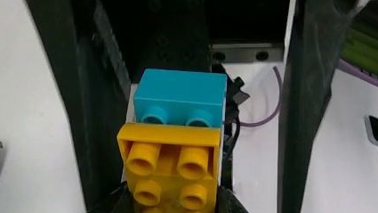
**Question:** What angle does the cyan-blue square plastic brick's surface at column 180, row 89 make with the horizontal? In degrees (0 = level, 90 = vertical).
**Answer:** 27 deg

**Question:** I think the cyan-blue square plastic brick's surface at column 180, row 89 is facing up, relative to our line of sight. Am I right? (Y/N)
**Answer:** Y

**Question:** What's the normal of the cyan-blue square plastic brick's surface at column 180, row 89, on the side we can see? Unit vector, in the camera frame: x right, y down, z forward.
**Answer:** (-0.02, -0.77, -0.64)

